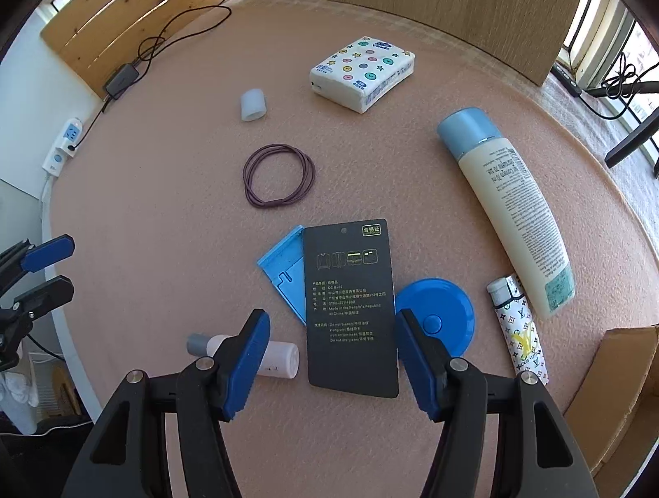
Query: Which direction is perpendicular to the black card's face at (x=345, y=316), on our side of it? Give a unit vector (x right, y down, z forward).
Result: x=-0.25, y=-0.18, z=-0.95
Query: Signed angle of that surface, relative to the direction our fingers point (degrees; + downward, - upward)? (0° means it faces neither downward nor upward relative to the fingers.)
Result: -26
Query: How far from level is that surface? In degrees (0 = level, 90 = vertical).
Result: 7 deg
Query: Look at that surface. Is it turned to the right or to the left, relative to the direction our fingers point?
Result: To the left
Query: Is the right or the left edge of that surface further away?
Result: The left edge
